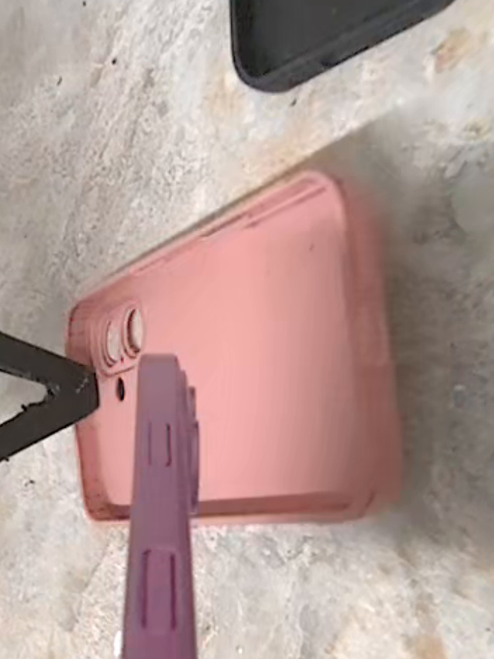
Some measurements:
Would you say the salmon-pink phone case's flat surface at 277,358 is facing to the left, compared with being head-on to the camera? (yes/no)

yes

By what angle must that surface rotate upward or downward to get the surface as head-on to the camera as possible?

turn it 1 degree downward

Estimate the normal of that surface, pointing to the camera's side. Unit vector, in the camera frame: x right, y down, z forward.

[-0.78, -0.02, -0.63]

